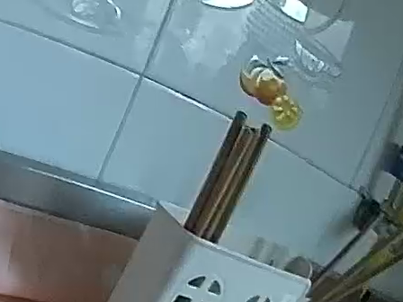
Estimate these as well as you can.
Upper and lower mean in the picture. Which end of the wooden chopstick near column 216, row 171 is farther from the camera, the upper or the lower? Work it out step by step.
Ends: upper column 242, row 111; lower column 188, row 231
Axis, lower to upper (right, down, forward): x=0.36, y=-0.81, z=-0.47
Result: Lower.
